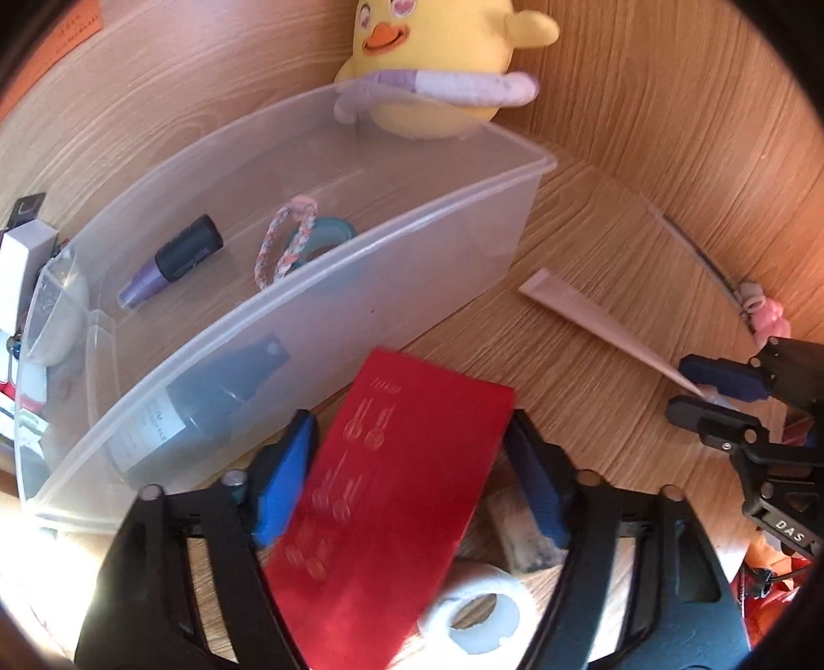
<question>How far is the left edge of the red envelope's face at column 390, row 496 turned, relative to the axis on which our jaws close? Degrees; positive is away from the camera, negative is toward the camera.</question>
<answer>6</answer>
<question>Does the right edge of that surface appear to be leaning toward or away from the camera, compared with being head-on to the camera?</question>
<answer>toward</answer>
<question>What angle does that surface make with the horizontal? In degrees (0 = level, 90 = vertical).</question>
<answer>7°</answer>
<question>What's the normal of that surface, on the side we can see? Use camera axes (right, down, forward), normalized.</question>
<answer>(-0.08, -0.58, -0.81)</answer>
